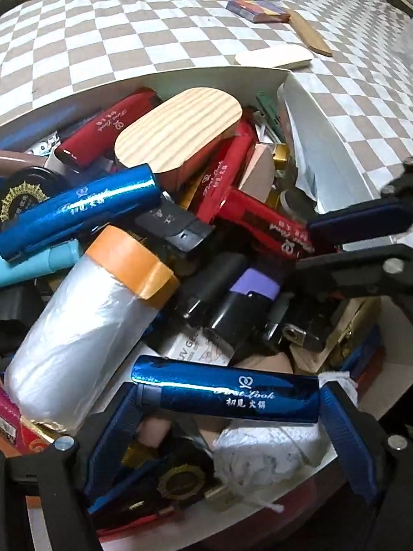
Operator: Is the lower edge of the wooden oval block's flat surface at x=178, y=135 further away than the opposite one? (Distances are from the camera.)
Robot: nope
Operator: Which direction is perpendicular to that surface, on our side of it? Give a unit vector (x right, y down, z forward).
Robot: x=0.18, y=-0.27, z=-0.95
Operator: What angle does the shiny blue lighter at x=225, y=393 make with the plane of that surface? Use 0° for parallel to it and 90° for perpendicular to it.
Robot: 13°
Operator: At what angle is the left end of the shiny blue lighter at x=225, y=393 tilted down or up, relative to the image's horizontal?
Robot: 10° up
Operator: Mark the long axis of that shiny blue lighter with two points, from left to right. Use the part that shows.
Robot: x=130, y=373 and x=321, y=406
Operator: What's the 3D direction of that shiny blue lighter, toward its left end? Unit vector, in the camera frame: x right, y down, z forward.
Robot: x=-0.98, y=-0.17, z=0.11
